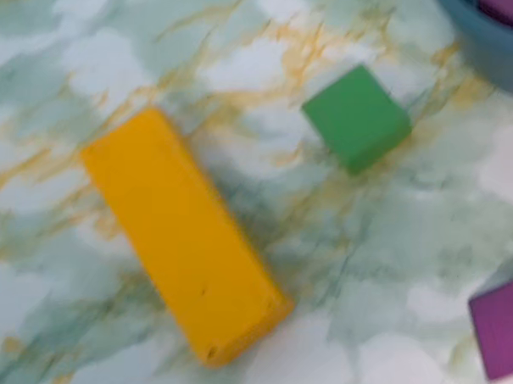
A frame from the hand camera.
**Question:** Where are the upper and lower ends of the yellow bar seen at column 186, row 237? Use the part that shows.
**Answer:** column 119, row 120 and column 250, row 347

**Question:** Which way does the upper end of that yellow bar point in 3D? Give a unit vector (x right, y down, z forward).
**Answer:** x=-0.48, y=-0.77, z=0.42

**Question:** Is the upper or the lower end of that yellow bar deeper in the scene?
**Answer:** Upper

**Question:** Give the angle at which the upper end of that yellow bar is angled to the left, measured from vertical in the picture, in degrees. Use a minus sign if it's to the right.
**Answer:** 30

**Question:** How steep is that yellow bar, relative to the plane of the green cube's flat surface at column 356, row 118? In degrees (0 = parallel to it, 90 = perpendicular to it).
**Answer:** 1 degree

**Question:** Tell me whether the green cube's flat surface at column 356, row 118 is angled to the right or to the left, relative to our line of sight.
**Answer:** Left

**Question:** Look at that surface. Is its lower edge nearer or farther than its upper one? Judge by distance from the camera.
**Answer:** Nearer

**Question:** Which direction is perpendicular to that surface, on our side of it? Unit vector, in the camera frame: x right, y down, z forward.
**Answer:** x=-0.35, y=-0.26, z=-0.90

